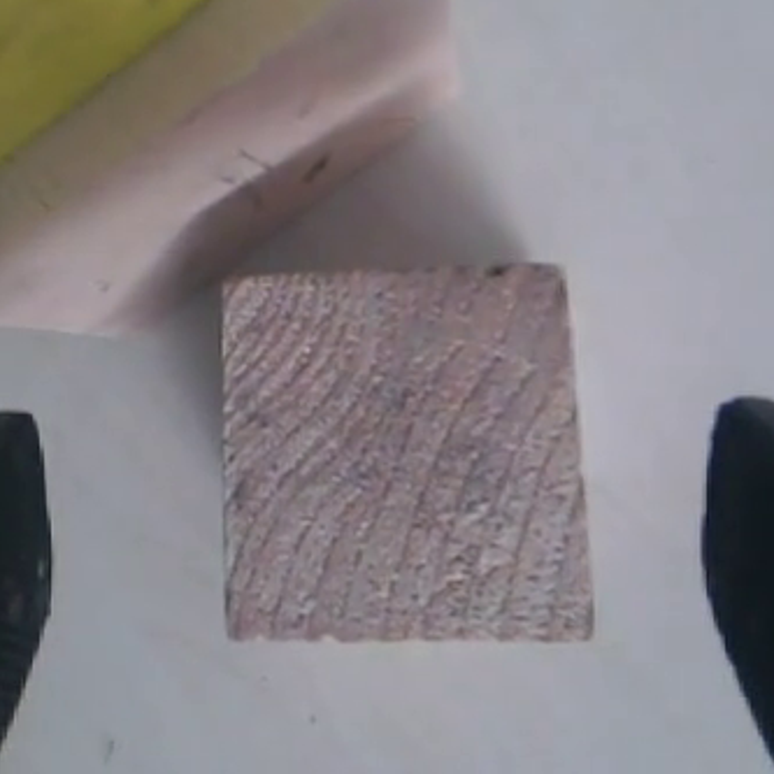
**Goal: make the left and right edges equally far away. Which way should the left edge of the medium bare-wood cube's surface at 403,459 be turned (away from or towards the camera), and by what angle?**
Turn it towards the camera by 5°.

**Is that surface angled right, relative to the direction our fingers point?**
No.

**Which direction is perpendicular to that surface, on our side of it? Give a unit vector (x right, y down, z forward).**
(-0.10, -0.01, -0.99)

